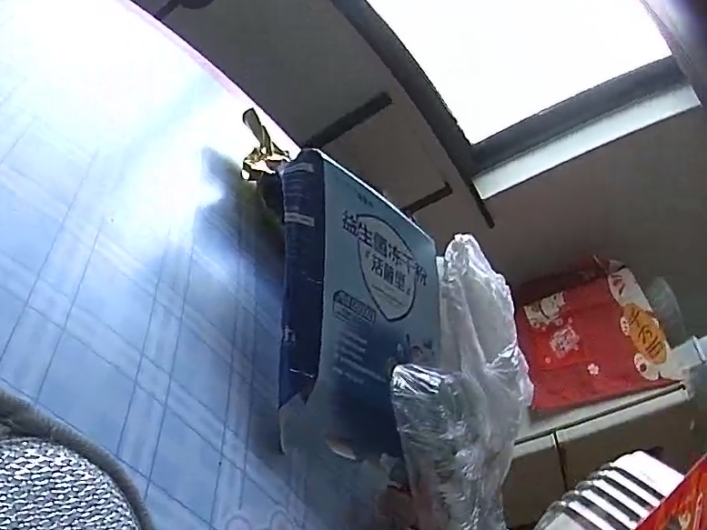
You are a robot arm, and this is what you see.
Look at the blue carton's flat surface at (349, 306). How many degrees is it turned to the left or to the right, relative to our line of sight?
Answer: 49° right
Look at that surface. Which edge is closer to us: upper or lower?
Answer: Lower
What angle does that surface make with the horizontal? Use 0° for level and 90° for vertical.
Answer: 26°
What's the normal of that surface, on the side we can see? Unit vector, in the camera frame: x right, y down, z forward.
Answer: x=0.74, y=-0.25, z=-0.62
